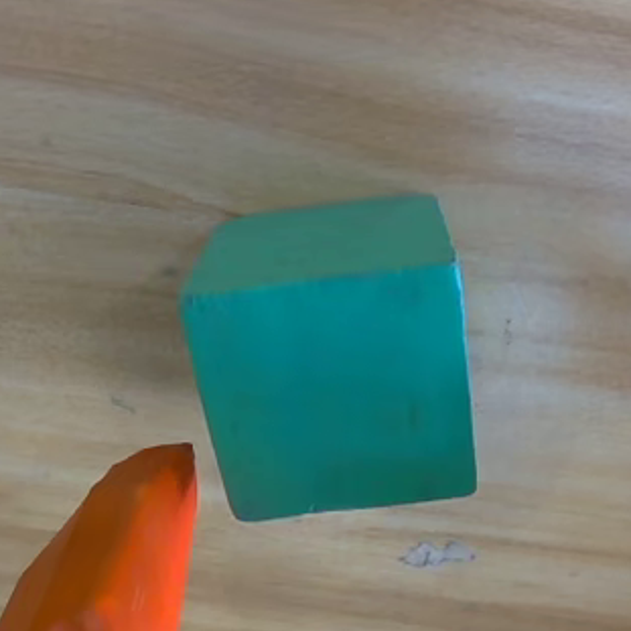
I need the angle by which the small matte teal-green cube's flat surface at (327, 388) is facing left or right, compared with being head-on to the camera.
Left by 2 degrees
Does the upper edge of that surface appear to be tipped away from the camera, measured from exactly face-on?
Nope
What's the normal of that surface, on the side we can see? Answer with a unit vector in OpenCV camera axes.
[-0.05, 0.36, -0.93]
